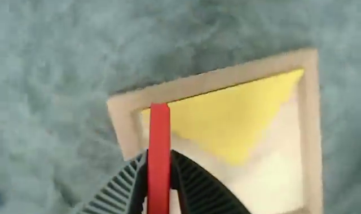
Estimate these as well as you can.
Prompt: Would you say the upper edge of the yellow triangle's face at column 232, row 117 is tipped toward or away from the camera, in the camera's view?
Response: Toward the camera.

